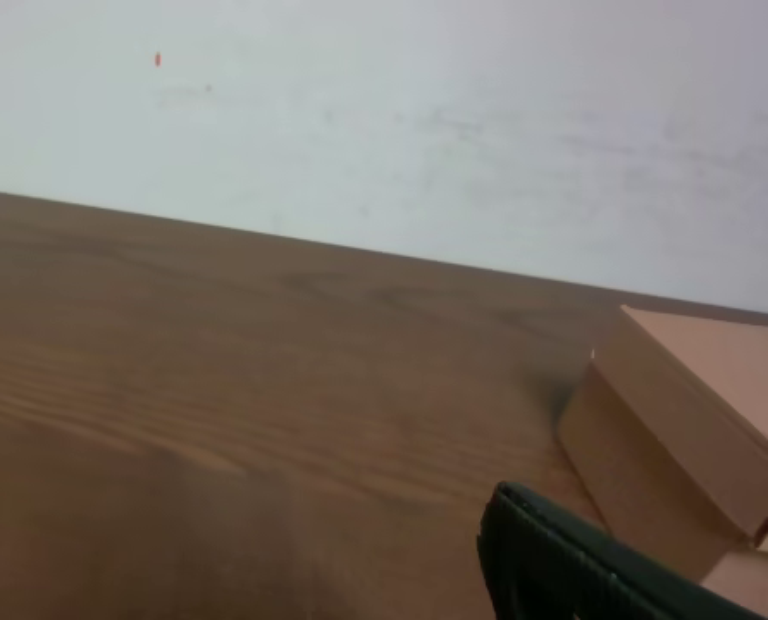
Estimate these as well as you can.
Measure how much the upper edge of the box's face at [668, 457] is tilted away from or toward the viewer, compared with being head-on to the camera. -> 4 deg away
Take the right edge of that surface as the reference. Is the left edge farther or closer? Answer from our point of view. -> farther
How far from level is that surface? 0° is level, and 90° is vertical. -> 88 deg
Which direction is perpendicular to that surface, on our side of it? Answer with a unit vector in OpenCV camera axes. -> (-0.97, -0.10, -0.22)
